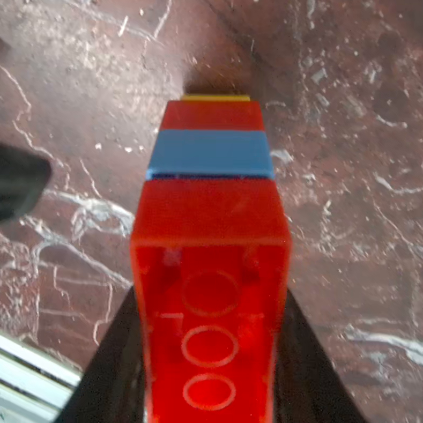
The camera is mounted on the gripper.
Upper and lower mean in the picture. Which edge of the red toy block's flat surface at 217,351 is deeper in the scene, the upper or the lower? The lower edge.
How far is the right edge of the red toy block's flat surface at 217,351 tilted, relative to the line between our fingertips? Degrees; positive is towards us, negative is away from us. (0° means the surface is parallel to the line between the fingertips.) -1
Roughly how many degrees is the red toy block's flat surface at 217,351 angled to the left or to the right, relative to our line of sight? 3° to the right.
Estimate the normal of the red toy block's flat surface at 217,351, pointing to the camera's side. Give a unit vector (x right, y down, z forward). (0.03, 0.59, -0.81)
